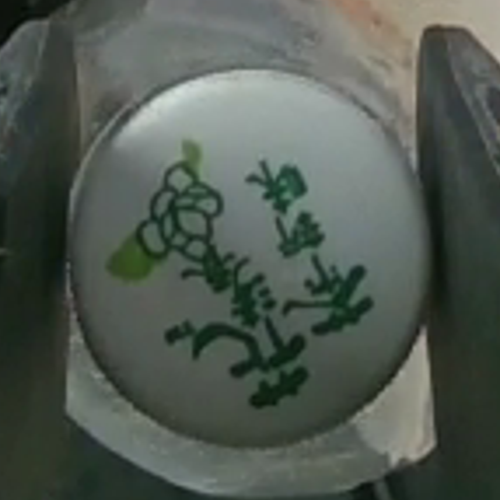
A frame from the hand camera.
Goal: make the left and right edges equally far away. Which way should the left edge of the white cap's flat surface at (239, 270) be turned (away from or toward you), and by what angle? turn it away from me by 1°
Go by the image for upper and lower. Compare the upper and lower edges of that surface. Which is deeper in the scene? lower
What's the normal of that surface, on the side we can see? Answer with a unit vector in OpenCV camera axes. x=0.03, y=0.23, z=-0.97
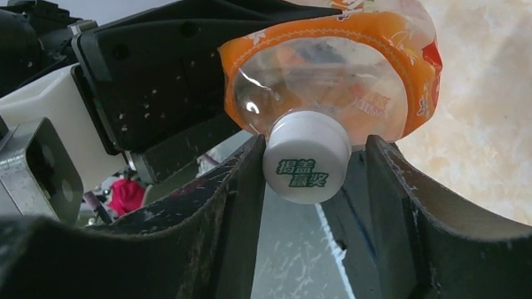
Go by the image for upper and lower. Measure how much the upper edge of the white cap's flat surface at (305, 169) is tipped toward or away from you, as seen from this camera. toward by 32°
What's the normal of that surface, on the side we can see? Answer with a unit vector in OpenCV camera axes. x=-0.15, y=0.48, z=-0.87
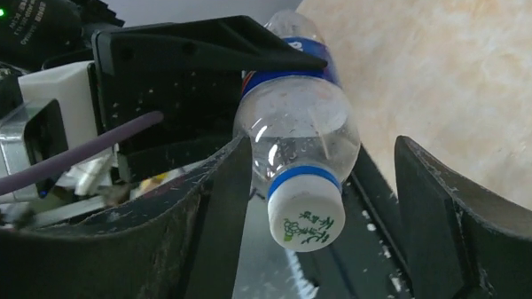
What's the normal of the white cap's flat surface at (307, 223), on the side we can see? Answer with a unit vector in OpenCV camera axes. x=-0.03, y=0.49, z=-0.87
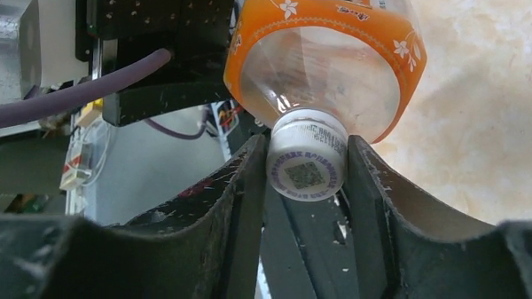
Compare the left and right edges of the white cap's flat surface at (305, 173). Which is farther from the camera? left
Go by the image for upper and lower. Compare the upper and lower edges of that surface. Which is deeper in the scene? lower
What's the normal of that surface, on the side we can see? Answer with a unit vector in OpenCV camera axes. x=-0.20, y=0.62, z=-0.76
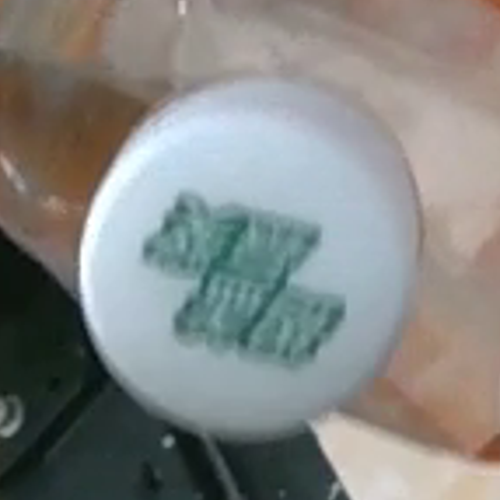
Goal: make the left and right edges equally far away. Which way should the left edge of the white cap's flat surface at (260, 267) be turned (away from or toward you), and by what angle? 0°
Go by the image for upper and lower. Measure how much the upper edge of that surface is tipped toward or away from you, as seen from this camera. toward by 9°
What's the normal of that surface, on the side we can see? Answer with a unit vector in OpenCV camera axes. x=0.00, y=0.15, z=-0.99
